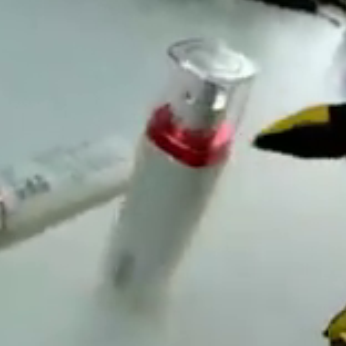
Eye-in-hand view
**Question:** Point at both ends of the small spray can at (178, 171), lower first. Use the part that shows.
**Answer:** (125, 297) and (223, 43)

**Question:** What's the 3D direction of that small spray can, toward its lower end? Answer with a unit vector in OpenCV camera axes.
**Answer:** (-0.31, 0.81, 0.50)

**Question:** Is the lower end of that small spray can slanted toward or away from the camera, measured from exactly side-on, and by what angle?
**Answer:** 32° away from the camera

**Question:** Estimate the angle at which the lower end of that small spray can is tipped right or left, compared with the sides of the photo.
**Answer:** 21° left

